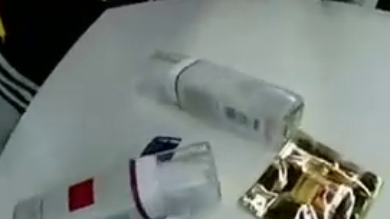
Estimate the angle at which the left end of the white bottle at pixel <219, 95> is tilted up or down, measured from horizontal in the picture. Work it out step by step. Ends: left <142, 67>; right <295, 129>
Result: 22 degrees up
